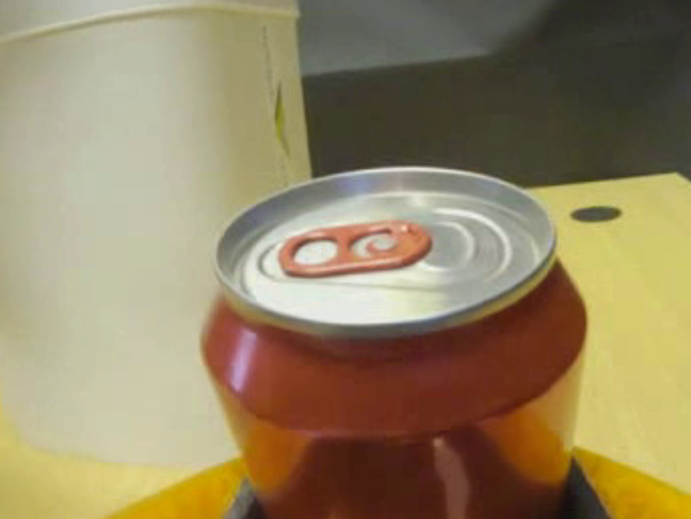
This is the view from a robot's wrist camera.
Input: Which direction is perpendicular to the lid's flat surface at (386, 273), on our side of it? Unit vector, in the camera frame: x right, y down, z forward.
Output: [-0.14, -0.78, -0.61]
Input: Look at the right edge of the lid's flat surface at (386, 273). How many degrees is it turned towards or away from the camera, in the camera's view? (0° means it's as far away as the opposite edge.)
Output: 10° towards the camera
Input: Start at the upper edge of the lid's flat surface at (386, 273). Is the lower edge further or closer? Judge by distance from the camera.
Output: Closer
